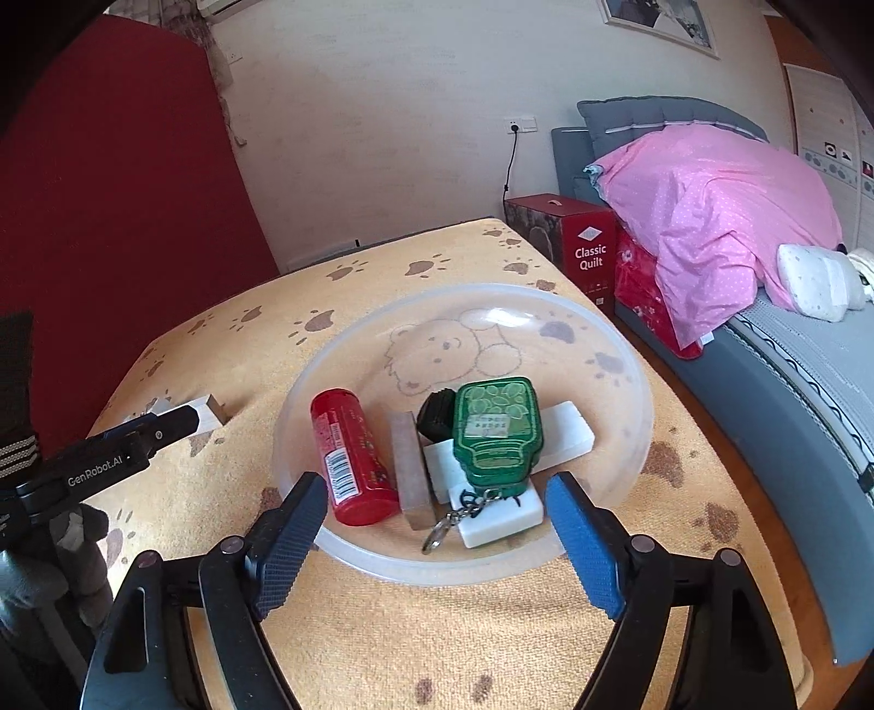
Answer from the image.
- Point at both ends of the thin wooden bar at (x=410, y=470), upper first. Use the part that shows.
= (x=399, y=409) and (x=422, y=530)
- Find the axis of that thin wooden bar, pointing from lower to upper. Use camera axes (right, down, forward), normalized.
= x=-0.20, y=-0.62, z=0.76
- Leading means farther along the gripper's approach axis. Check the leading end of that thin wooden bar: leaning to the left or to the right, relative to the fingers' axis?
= Left.
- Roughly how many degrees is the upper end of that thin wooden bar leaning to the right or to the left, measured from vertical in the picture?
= 11 degrees left.
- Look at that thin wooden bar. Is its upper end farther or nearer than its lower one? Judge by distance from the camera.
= Farther.
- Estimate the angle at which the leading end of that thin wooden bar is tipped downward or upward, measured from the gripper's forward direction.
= 30 degrees up.
